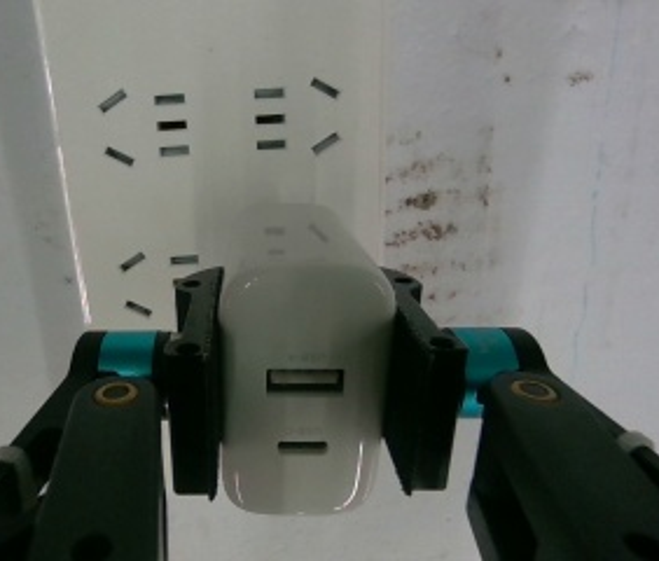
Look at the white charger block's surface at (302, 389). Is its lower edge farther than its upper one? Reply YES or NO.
YES
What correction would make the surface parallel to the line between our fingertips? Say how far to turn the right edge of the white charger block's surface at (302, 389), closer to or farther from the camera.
turn it 1 degree closer to the camera
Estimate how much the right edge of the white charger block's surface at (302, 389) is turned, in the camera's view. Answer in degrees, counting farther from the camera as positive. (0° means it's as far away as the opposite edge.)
8
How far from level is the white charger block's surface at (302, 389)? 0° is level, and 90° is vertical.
1 degree
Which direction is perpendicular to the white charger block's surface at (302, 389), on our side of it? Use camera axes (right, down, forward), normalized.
[0.18, 0.28, -0.94]
